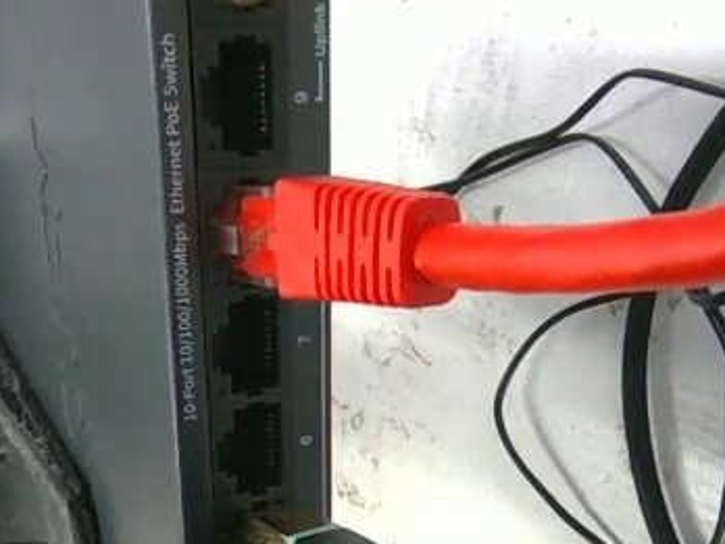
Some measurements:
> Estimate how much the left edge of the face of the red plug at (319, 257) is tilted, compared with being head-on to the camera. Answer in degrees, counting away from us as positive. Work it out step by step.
Normal (right, down, forward): x=-0.72, y=0.10, z=-0.69
Result: 49
